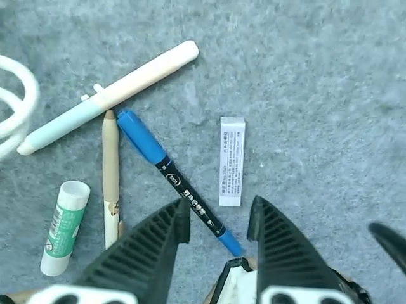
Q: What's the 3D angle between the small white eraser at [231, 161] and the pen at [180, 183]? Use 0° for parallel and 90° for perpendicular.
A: 37 deg.
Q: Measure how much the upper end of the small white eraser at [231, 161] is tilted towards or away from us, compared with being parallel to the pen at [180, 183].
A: 4 deg towards.
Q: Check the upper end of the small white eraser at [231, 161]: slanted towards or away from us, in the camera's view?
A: Towards.
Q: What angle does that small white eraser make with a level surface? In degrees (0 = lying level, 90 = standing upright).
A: 0 deg.
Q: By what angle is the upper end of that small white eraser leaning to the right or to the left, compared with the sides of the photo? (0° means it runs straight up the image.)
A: 3 deg right.
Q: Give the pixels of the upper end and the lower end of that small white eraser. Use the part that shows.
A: [233, 117] and [229, 206]
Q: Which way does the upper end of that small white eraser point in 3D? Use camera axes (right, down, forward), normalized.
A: [0.01, -0.93, -0.37]
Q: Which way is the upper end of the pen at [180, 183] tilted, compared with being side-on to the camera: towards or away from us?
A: Towards.
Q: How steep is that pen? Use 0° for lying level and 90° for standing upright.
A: 0 deg.
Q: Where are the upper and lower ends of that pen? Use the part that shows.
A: [120, 112] and [240, 255]
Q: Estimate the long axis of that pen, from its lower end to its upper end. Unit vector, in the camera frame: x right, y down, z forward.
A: [-0.59, -0.76, -0.26]
